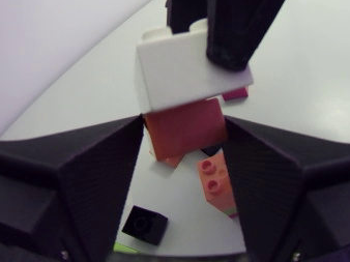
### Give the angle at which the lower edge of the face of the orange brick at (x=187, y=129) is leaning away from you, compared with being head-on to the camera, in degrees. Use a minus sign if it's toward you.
13

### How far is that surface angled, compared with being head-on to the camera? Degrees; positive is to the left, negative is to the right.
-13

